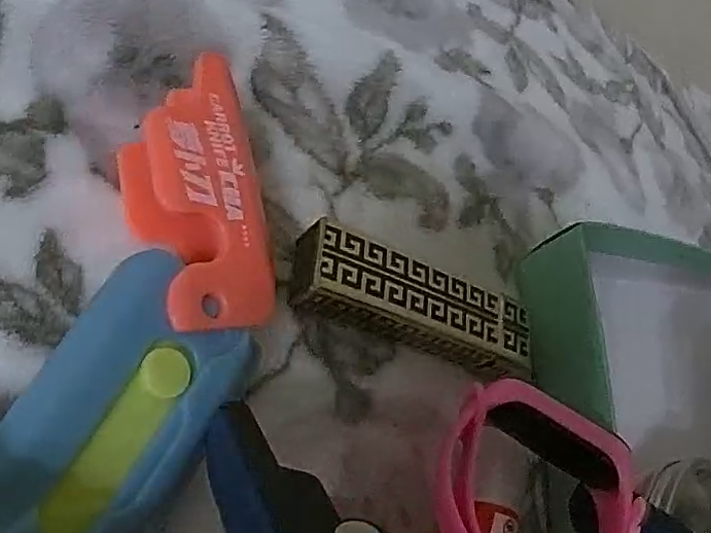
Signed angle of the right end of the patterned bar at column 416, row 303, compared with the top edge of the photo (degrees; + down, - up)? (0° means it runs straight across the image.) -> 22
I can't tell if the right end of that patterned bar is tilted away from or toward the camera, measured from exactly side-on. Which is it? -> Away from the camera
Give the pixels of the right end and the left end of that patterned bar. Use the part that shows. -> column 537, row 355 and column 293, row 254
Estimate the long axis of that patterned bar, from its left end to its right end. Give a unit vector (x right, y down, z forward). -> x=0.83, y=0.33, z=0.45
